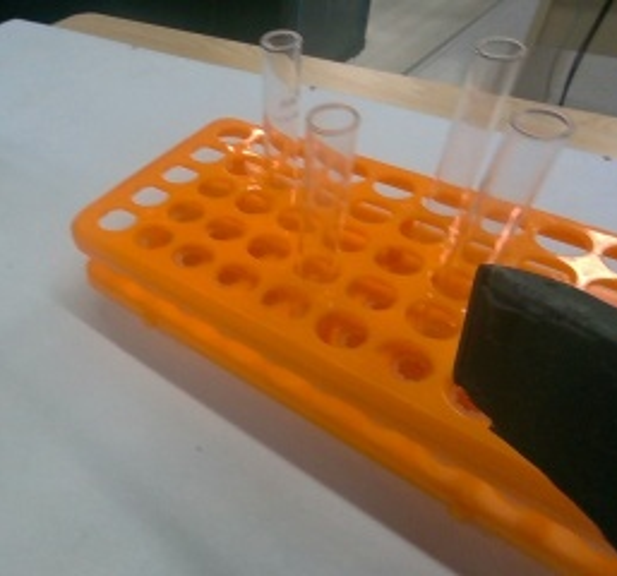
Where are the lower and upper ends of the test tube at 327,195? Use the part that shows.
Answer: 320,282 and 334,104
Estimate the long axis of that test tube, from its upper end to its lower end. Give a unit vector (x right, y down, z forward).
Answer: x=-0.02, y=0.54, z=0.84
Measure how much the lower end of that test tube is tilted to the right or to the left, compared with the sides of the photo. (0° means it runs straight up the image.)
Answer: left by 4 degrees
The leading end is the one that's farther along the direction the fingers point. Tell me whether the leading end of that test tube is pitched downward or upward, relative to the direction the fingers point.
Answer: down
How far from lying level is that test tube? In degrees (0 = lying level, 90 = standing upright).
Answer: 77 degrees
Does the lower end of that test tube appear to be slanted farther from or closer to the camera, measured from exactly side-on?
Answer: farther
